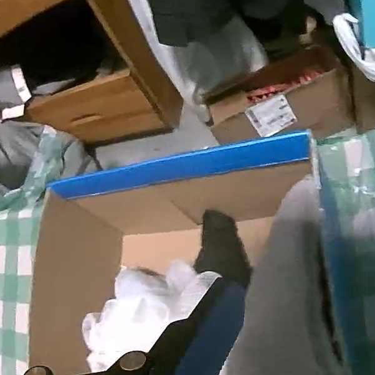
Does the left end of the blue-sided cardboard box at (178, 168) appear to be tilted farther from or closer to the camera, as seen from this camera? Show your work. Ends: left (49, 194); right (311, 146)
Axis, right to left (right, down, forward): [-0.88, 0.14, 0.46]
Result: Farther.
